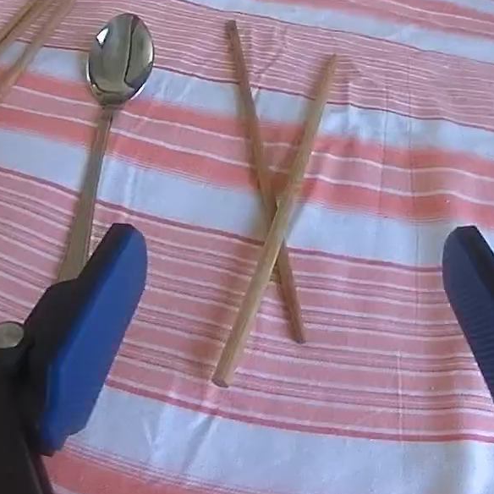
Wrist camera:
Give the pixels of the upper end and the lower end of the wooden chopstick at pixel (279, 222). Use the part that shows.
(335, 56) and (222, 386)
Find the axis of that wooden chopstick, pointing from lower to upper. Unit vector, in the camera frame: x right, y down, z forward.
[0.29, -0.75, 0.59]
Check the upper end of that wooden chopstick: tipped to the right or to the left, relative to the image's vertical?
To the right.
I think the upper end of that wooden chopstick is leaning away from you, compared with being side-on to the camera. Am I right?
Yes.
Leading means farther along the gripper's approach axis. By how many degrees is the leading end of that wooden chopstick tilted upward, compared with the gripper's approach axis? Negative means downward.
19
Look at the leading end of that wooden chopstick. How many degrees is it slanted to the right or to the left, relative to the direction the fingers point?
To the right by 14°.
